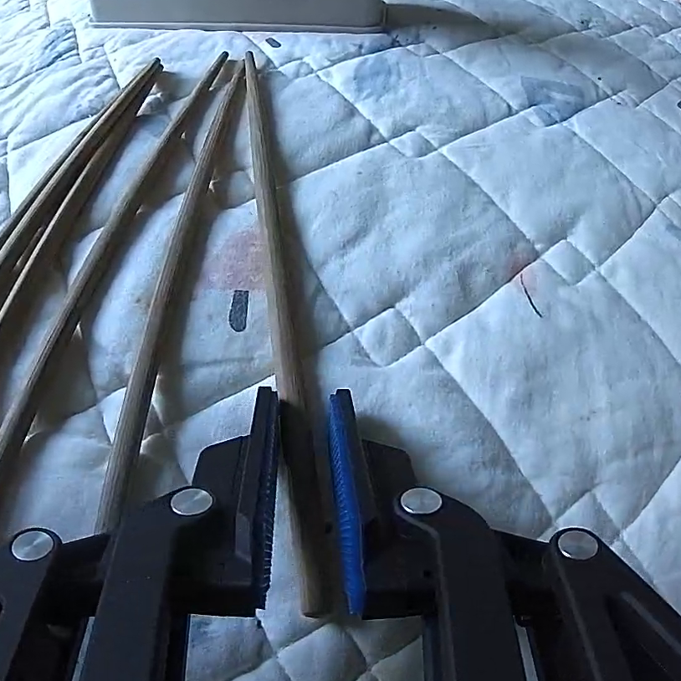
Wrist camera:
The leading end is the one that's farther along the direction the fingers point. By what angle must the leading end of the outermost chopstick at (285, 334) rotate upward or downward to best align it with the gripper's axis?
Turn it 37° downward
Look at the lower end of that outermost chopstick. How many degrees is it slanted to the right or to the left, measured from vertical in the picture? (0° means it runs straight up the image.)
8° to the right
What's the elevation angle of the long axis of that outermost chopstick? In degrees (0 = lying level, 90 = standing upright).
1°
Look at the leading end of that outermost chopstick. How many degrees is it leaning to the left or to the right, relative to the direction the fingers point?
9° to the left
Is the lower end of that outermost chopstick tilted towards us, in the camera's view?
Yes
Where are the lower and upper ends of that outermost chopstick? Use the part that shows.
(324, 615) and (249, 52)
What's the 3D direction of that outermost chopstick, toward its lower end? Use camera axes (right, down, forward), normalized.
[0.17, 0.85, -0.50]
